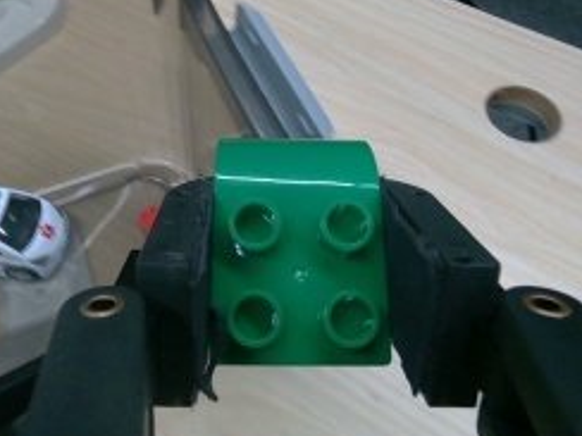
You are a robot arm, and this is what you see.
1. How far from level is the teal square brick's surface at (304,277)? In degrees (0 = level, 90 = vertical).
25 deg.
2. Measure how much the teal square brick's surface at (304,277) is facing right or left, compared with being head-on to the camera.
Right by 4 deg.
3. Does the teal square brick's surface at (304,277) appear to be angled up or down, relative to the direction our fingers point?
Up.
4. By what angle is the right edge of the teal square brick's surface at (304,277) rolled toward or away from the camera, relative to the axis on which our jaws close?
Toward by 3 deg.
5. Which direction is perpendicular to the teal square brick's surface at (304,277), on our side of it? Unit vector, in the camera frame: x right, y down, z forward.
x=0.04, y=-0.07, z=-1.00
